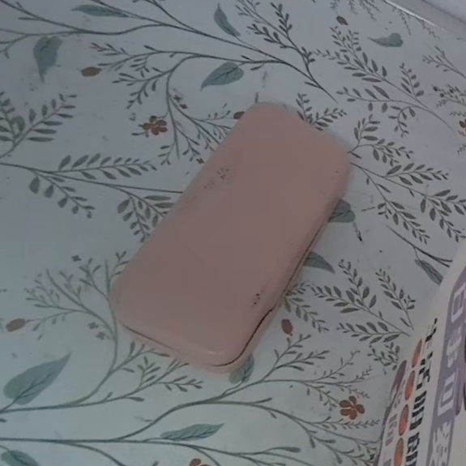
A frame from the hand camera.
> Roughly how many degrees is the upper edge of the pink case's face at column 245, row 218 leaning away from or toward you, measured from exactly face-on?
29° away.
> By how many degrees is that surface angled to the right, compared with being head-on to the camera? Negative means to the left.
1
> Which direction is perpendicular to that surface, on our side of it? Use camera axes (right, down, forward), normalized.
[0.00, -0.47, -0.88]
